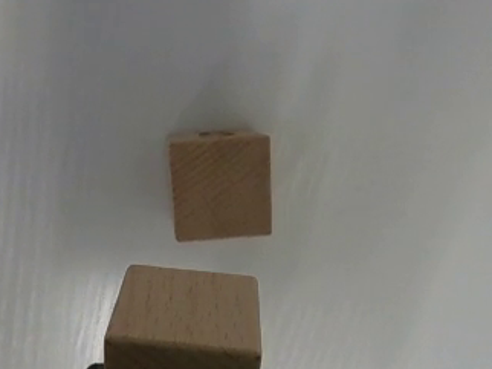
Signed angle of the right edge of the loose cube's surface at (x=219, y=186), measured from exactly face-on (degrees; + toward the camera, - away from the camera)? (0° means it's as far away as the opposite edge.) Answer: -7
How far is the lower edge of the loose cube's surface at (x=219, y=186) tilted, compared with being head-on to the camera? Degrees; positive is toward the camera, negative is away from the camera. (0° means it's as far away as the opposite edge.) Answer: -9
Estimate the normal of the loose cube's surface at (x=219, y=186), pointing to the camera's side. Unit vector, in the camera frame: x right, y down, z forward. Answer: (0.16, 0.15, -0.97)
